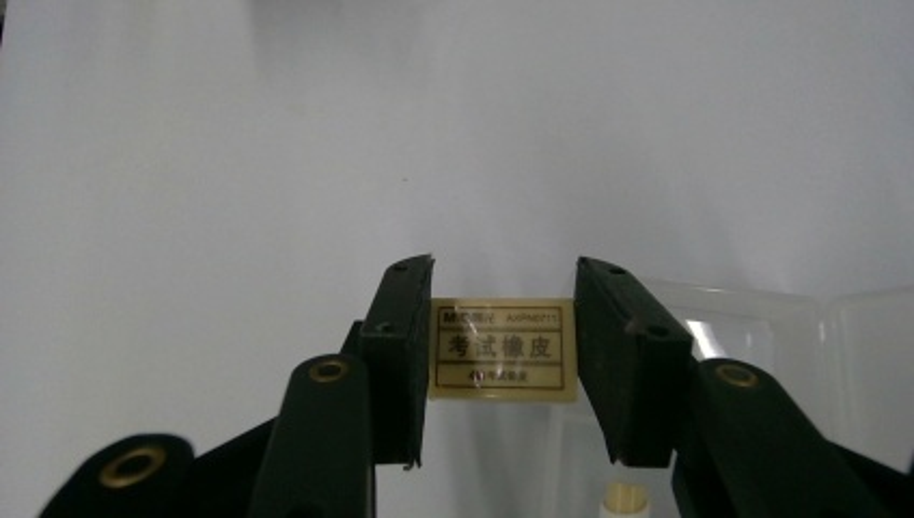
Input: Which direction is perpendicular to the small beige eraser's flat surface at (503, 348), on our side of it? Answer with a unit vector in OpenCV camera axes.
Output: x=-0.10, y=-0.32, z=-0.94
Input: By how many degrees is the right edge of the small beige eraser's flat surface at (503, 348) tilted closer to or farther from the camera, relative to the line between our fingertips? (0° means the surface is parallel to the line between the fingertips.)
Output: closer to the camera by 6°
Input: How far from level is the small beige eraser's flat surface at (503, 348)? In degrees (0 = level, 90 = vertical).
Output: 4°
